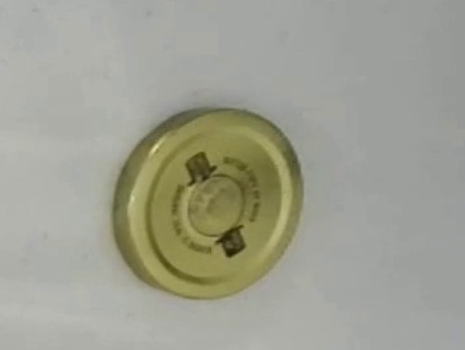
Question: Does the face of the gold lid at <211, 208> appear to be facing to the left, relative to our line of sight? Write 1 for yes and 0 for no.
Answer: 0

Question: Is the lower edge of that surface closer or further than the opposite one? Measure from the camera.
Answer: further

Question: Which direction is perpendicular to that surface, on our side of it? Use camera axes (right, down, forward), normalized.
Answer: x=0.63, y=0.09, z=-0.77

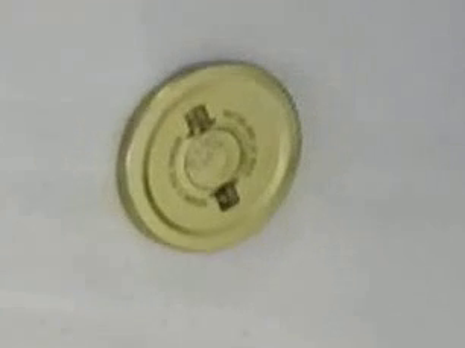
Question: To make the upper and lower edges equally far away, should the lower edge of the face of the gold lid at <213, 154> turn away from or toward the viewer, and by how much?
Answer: turn it toward the viewer by 5 deg

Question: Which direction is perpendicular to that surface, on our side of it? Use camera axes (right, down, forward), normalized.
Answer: x=0.45, y=0.10, z=-0.89

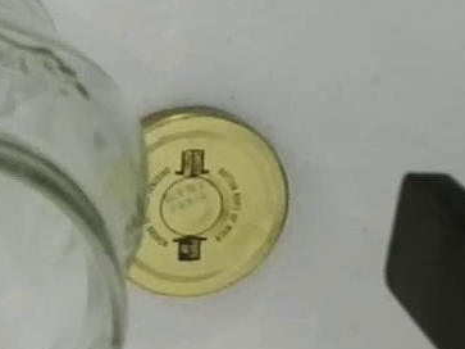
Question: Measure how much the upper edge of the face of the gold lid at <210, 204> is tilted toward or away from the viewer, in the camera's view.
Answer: toward the viewer by 21 deg

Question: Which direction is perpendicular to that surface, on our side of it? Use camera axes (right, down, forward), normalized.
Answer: x=0.30, y=0.32, z=-0.90

